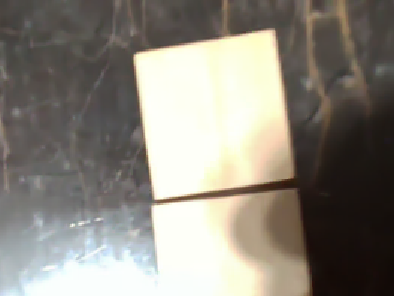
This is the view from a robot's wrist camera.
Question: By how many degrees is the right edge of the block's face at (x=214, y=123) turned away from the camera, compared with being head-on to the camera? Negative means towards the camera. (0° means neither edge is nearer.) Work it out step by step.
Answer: Normal (right, down, forward): (0.02, -0.21, -0.98)
Result: 3

